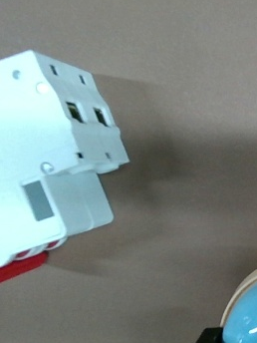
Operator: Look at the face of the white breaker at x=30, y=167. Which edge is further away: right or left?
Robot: the left edge
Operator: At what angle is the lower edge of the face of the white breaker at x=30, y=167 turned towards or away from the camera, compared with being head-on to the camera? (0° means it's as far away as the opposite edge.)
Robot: 3 deg away from the camera
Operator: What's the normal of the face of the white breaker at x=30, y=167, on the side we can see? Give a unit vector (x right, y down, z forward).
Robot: [-0.40, 0.04, -0.91]
